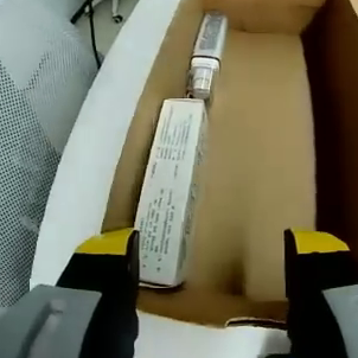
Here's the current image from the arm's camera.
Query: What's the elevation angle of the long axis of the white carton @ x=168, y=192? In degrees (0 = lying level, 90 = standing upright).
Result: 0°
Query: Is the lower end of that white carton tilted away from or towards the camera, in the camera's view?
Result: Towards
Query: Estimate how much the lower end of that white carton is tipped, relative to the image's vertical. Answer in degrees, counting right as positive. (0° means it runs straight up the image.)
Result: -7
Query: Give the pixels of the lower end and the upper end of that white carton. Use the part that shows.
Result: x=159, y=285 and x=181, y=97
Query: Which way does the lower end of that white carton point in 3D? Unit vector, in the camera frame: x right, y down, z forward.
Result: (-0.11, 0.95, -0.30)
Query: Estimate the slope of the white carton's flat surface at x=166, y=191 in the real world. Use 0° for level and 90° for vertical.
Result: 3°
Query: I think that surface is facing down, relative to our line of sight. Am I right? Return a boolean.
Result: False
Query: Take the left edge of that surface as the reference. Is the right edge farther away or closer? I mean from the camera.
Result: Closer
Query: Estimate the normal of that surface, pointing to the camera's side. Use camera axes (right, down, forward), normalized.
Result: (-0.14, -0.32, -0.94)
